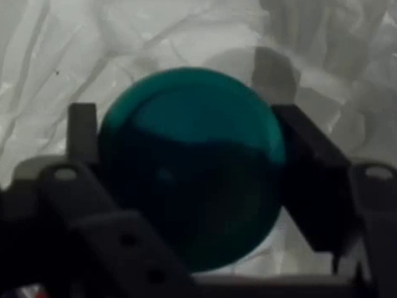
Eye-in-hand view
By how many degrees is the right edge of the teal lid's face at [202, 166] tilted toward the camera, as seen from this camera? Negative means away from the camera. -4
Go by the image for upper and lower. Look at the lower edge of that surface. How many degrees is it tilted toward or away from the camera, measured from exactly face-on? Away by 14 degrees.
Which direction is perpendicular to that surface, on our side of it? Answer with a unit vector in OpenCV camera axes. (0.06, 0.22, -0.97)
